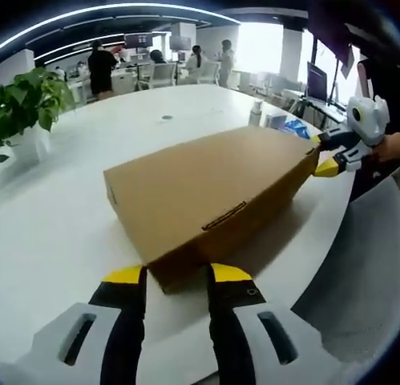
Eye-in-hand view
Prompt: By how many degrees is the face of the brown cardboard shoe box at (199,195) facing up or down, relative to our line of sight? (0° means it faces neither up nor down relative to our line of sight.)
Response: 51° up

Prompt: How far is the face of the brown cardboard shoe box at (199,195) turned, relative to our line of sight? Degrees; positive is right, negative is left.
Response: -3

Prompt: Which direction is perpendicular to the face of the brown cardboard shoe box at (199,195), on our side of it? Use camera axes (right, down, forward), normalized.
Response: [-0.03, -0.78, -0.62]

